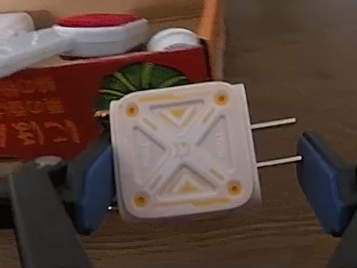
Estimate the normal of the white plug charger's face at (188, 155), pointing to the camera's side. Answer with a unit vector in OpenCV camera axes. x=-0.05, y=-0.22, z=-0.97
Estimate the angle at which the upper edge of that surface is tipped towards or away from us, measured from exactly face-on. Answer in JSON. {"direction": "away", "degrees": 10}
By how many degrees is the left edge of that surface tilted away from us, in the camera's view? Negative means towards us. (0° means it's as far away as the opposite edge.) 2
